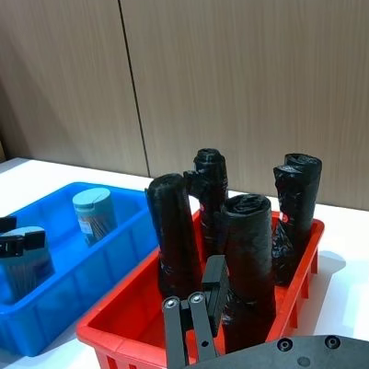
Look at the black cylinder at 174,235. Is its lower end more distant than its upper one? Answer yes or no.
yes

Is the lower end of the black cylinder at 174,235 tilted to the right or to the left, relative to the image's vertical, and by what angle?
10° right

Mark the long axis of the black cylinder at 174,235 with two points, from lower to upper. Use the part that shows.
186,297 and 163,175

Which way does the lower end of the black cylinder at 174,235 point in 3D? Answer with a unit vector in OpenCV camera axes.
x=0.15, y=0.91, z=0.38

